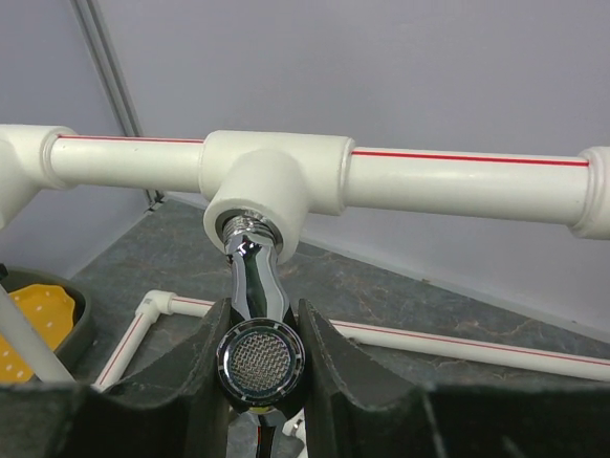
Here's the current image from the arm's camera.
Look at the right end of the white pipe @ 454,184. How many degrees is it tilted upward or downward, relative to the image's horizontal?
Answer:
Down by 3 deg.
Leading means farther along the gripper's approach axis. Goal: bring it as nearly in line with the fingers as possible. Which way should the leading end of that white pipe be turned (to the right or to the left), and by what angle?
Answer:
Turn it right by 74 deg.
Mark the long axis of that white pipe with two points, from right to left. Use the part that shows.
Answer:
586,191 and 346,178
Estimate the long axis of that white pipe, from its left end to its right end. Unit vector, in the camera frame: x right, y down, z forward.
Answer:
[0.97, 0.09, -0.23]
